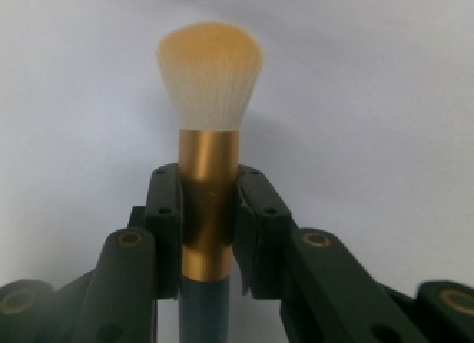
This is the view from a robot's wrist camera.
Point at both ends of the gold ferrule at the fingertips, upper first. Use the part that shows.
(x=208, y=131) and (x=206, y=281)
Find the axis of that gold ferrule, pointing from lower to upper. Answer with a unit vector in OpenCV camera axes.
(0.03, -0.97, -0.23)
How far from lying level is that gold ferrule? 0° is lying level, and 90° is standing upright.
16°
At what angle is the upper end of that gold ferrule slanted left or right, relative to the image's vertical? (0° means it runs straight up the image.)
1° right
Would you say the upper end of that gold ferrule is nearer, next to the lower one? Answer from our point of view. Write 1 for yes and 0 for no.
1
